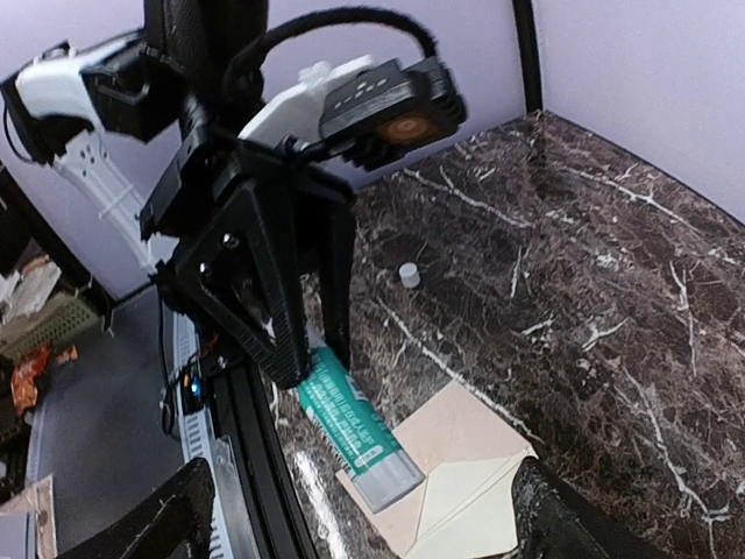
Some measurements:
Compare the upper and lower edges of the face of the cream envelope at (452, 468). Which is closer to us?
The lower edge

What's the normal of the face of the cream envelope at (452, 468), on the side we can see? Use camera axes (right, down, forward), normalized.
(-0.27, -0.67, -0.70)

